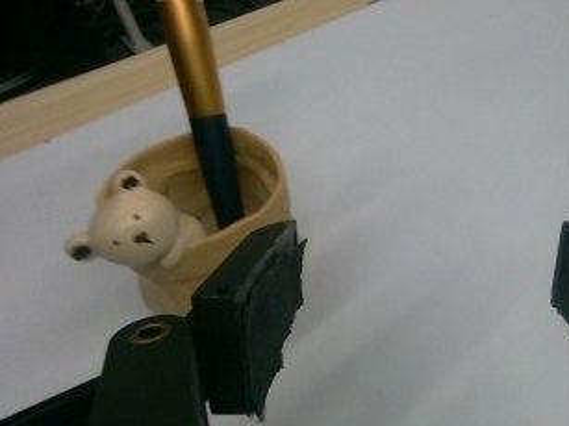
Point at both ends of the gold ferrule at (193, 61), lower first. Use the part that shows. (206, 116) and (178, 0)
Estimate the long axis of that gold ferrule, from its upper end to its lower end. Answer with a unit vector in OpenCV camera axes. x=0.17, y=0.94, z=0.28
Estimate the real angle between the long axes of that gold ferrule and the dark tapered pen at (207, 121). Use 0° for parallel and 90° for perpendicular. 1 degree
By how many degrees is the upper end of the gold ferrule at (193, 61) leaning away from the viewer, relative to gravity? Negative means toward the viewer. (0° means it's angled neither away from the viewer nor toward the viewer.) 36
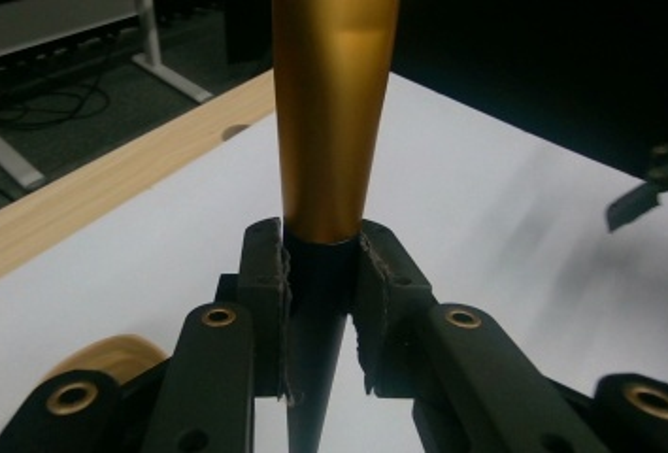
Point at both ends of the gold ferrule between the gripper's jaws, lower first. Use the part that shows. (320, 242) and (335, 0)
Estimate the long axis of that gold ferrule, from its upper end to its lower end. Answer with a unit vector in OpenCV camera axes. x=-0.07, y=0.82, z=0.57
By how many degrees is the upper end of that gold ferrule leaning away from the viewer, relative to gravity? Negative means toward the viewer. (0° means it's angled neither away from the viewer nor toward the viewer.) 13
